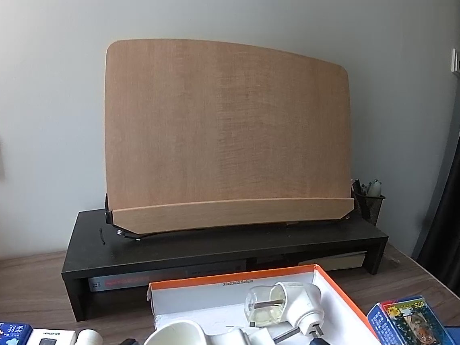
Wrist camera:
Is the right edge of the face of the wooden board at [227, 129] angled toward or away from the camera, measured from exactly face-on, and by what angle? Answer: 18 degrees away from the camera
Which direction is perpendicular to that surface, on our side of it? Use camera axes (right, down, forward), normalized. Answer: (0.32, -0.01, -0.95)
